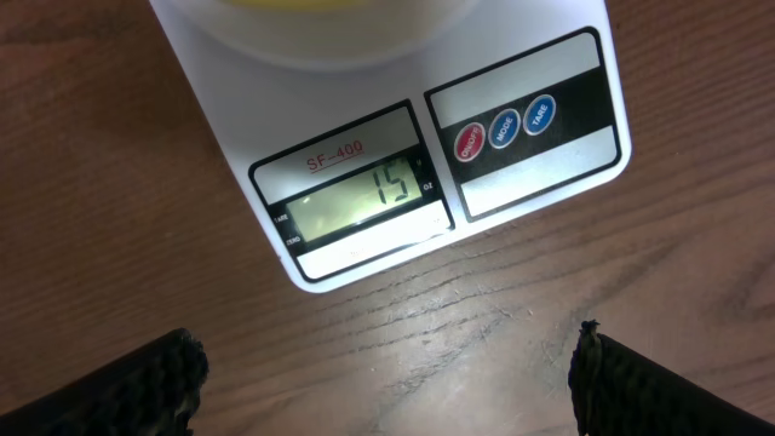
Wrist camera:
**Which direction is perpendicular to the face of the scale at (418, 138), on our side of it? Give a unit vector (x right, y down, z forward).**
(0.06, 0.31, -0.95)

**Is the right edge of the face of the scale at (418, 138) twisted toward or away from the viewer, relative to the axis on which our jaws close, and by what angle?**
4° away from the viewer

